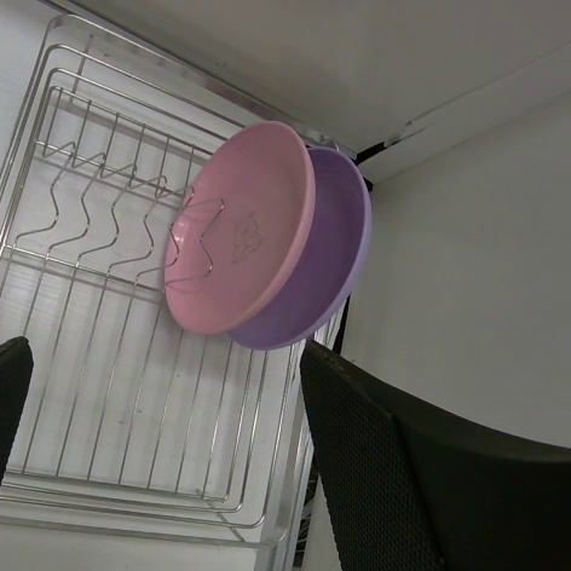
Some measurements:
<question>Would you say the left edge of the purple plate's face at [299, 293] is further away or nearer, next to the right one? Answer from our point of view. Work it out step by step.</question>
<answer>Normal (right, down, forward): (-0.68, -0.38, -0.62)
Result: further away</answer>
